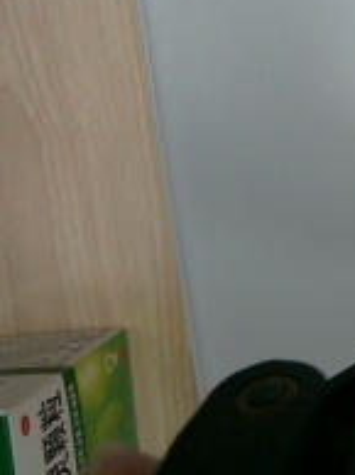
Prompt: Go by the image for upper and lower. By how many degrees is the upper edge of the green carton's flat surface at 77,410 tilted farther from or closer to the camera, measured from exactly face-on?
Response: 1° farther

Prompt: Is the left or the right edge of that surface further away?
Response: Right

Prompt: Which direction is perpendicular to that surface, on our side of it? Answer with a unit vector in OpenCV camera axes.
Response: [0.92, -0.05, -0.38]

